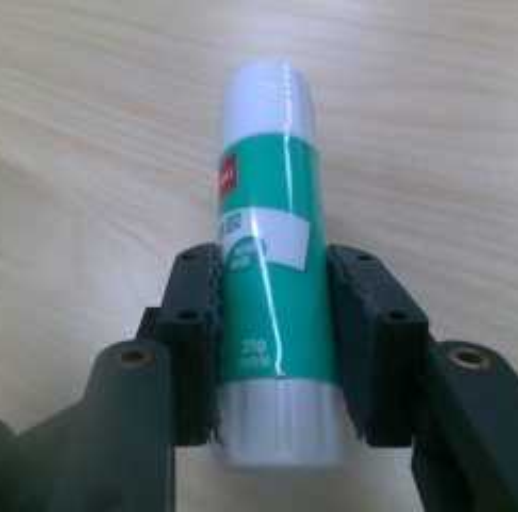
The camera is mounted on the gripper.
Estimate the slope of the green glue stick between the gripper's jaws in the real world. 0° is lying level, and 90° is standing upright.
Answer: 7°
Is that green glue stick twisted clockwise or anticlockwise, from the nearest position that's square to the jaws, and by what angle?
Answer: 0°
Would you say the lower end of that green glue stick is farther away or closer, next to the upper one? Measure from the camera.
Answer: closer
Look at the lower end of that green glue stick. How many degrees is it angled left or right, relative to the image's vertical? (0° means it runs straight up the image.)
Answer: 3° right
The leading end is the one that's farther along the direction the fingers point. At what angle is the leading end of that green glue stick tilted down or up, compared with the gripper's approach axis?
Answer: 46° up
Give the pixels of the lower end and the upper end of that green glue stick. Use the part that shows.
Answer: (282, 468) and (263, 62)
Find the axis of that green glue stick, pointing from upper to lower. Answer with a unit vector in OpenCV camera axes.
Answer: x=0.03, y=0.89, z=-0.45
